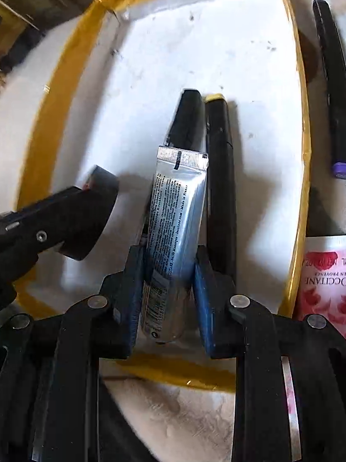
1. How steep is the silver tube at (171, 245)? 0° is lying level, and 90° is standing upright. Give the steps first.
Ends: upper (182, 148); lower (160, 342)
Axis, lower to upper (right, down, forward): (0.11, -0.97, -0.20)
Up: (-0.44, -0.13, -0.89)
Result: 15°
